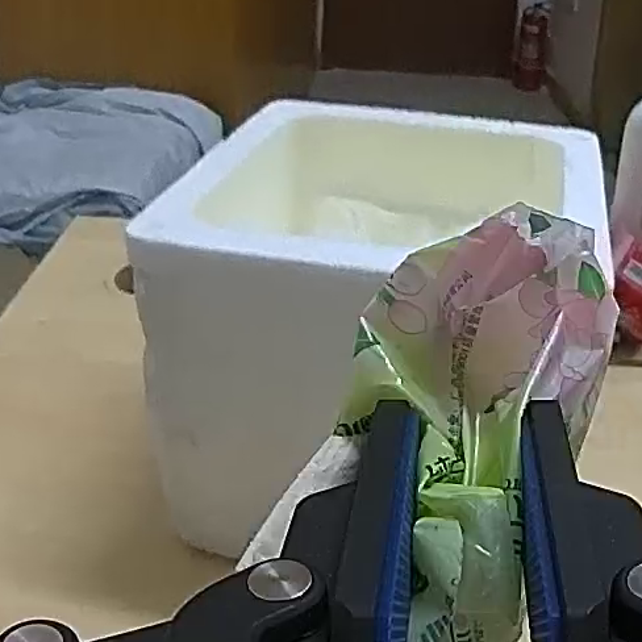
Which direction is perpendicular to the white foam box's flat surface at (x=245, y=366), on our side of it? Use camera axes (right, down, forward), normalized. (-0.27, 0.51, -0.82)
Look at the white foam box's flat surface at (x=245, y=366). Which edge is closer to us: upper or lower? Upper.
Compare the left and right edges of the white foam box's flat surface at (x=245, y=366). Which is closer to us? Right.
